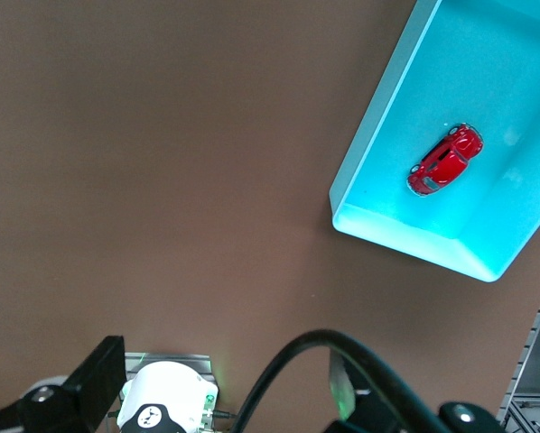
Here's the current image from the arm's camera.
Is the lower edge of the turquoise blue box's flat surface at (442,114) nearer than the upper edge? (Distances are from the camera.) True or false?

false

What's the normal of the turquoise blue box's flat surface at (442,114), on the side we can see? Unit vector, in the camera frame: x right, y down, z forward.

x=0.01, y=0.39, z=-0.92

